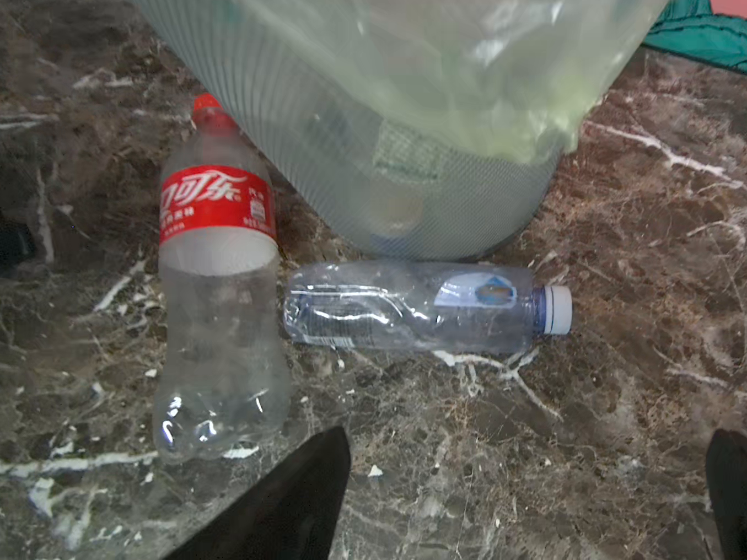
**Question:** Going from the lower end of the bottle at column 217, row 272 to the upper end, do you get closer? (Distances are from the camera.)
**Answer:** no

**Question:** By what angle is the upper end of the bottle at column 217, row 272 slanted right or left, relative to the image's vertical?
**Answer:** 0°

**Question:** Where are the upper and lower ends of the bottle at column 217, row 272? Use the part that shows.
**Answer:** column 216, row 96 and column 219, row 455

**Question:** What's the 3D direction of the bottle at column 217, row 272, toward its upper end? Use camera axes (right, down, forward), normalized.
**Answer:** (-0.14, -0.95, 0.29)

